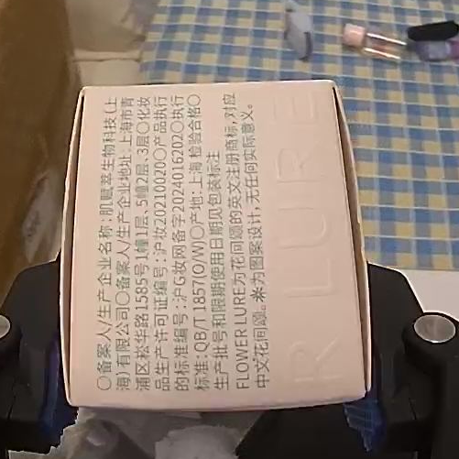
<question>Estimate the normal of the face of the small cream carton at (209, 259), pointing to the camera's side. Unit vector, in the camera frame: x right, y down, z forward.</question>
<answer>(0.00, -0.24, -0.97)</answer>
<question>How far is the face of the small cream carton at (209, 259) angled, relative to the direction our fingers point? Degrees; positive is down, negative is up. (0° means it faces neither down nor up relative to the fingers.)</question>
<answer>-44</answer>
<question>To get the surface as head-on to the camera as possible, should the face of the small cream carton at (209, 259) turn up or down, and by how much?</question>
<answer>Turn it down by 11 degrees</answer>
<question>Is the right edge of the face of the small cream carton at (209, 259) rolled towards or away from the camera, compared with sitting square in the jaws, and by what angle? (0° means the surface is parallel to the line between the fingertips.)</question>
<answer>Towards the camera by 3 degrees</answer>
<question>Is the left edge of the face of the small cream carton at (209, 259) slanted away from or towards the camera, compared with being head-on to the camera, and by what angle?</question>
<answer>Away from the camera by 2 degrees</answer>
